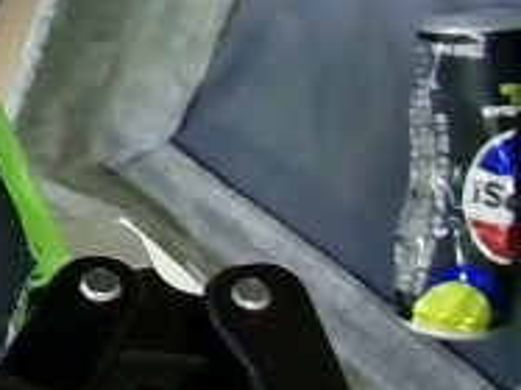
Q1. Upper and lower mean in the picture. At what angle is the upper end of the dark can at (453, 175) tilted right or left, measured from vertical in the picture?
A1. right by 6 degrees

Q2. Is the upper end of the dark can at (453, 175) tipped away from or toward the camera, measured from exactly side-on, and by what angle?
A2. toward by 15 degrees

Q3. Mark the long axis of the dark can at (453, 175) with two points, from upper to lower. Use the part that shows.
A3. (462, 12) and (430, 336)

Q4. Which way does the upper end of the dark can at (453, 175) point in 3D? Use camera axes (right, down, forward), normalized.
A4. (0.04, -0.96, -0.27)

